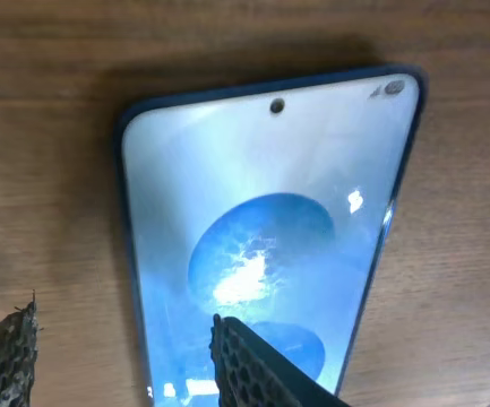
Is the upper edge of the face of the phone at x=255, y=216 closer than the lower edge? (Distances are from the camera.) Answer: yes
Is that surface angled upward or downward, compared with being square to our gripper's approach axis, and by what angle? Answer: down by 3 degrees
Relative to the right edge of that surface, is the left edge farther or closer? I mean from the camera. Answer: closer
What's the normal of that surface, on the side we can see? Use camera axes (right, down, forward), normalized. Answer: [0.38, 0.49, -0.79]
